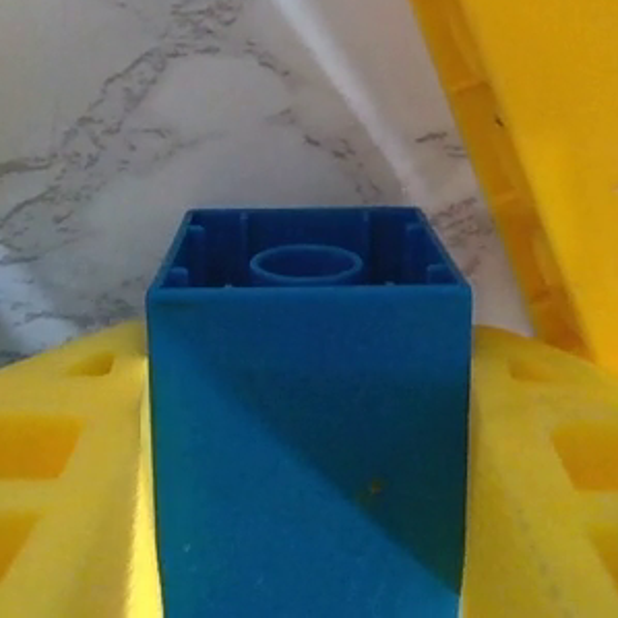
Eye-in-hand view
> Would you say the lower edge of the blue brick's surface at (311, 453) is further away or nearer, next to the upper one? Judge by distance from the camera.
further away
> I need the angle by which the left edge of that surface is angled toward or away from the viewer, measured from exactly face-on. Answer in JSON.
{"direction": "toward", "degrees": 1}
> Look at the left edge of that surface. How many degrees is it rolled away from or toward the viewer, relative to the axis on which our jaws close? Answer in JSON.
{"direction": "toward", "degrees": 2}
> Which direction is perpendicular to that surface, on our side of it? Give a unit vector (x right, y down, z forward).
(0.02, 0.32, -0.95)
